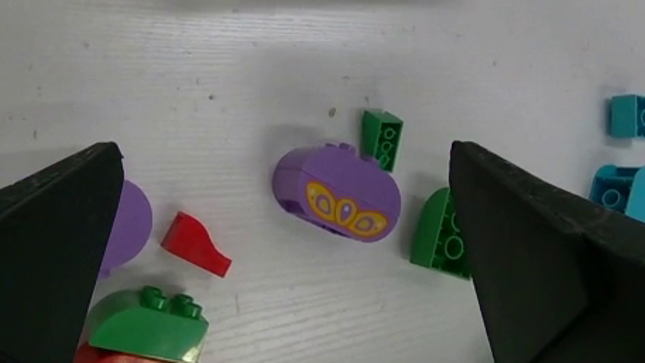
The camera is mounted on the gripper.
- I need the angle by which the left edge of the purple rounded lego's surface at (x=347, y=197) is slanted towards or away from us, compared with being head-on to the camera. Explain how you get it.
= Normal (right, down, forward): (0.44, 0.03, -0.90)
Result: 29 deg towards us
